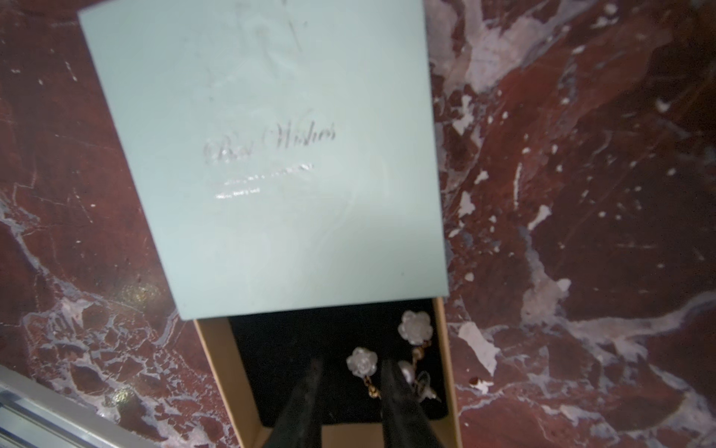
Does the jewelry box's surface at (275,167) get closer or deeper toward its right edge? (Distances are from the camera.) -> Closer.
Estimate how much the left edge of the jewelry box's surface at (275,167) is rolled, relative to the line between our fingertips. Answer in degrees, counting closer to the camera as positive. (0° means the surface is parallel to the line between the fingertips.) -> -8
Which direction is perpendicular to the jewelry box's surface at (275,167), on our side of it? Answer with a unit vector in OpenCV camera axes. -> [-0.11, 0.23, -0.97]
